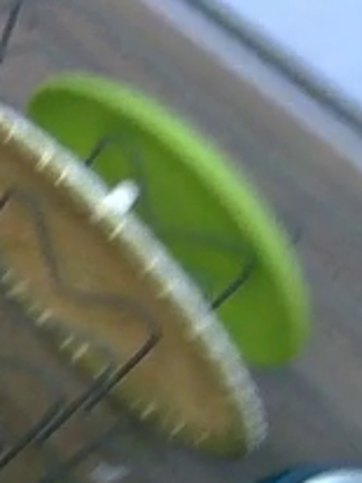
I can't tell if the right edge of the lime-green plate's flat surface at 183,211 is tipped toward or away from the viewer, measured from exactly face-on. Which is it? toward the viewer
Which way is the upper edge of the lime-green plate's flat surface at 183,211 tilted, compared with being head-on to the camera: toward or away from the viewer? toward the viewer
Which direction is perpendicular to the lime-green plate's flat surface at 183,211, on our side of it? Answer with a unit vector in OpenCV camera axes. (-0.61, 0.60, -0.52)
